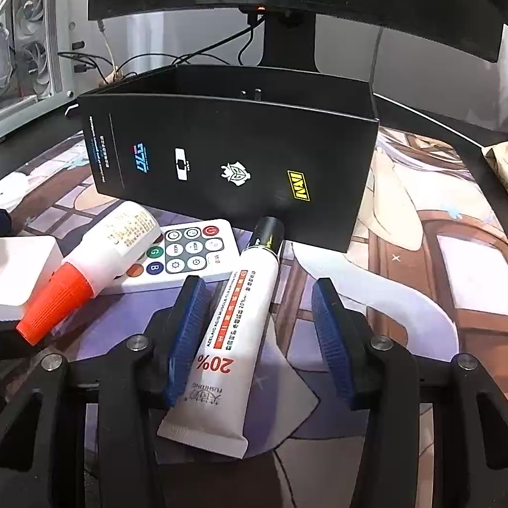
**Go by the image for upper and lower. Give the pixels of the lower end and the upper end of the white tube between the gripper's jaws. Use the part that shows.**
(199, 450) and (272, 217)

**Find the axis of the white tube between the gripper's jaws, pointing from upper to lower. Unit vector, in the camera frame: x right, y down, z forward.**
(-0.24, 0.74, -0.63)

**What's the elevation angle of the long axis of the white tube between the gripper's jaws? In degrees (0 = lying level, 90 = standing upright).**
6°

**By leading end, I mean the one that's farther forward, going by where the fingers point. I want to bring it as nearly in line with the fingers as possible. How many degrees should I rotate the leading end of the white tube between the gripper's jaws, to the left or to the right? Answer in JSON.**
{"turn": "left", "degrees": 15}

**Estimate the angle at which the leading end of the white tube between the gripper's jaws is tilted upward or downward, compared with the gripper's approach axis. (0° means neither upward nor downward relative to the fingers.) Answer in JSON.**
{"direction": "up", "degrees": 27}

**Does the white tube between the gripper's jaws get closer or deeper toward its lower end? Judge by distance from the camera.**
Closer

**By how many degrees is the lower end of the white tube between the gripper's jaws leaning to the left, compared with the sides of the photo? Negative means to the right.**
17

